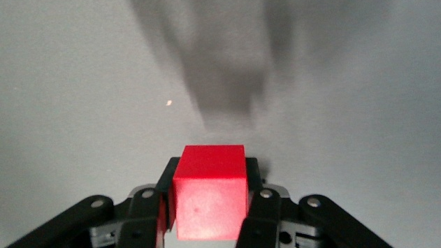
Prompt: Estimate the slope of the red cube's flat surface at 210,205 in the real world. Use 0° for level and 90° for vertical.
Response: 22°

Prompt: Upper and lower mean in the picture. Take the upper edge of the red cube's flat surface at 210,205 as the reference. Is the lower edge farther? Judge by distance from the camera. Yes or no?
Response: yes

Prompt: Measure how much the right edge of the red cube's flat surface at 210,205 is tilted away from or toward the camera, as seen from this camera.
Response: toward by 4°

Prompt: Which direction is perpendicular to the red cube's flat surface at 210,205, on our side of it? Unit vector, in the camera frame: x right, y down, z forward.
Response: x=-0.02, y=0.30, z=-0.95

